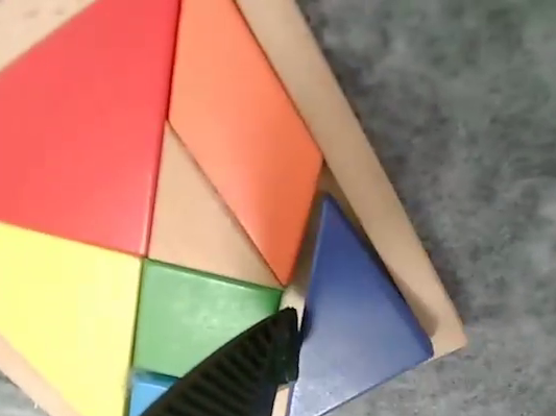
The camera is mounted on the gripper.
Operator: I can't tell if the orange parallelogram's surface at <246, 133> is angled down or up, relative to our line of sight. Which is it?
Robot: Down
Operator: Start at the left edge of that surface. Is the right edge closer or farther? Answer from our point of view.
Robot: Closer
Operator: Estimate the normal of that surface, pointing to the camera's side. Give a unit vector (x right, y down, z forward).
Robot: x=-0.17, y=0.33, z=-0.93
